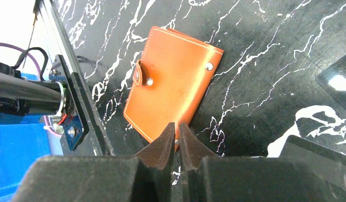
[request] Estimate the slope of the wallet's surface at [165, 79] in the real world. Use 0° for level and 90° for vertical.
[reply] 2°
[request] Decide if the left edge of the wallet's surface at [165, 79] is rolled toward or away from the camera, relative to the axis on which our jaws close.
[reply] Away
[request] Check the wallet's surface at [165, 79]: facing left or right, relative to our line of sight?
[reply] Left
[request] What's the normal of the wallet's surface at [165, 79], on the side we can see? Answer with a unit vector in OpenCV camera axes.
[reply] x=-0.62, y=-0.01, z=-0.79
